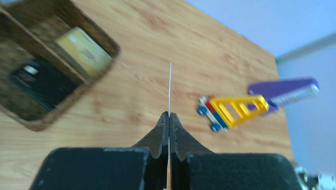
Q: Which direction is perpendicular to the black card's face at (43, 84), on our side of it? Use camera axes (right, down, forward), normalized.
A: x=0.51, y=-0.27, z=-0.81
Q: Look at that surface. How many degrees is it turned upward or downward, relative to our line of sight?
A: 19° upward
